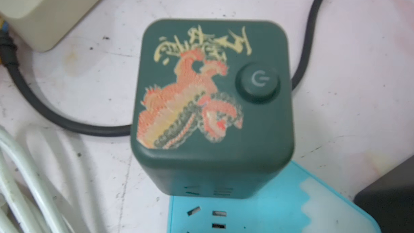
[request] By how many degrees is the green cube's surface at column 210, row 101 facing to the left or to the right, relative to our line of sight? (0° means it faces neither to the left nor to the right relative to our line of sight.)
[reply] right by 4°
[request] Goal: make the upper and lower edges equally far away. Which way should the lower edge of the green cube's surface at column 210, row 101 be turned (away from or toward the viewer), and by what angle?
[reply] turn it away from the viewer by 31°
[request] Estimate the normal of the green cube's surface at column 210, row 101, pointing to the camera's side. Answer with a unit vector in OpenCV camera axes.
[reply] x=0.04, y=-0.46, z=-0.88
